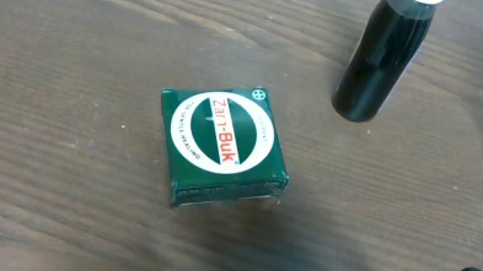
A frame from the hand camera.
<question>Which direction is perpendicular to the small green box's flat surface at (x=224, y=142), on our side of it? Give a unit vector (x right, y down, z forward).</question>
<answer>[0.15, -0.56, -0.82]</answer>
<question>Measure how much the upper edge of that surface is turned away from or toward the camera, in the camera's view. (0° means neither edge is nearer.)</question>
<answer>33° away</answer>
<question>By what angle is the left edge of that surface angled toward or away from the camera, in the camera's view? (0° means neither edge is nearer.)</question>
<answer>8° toward</answer>
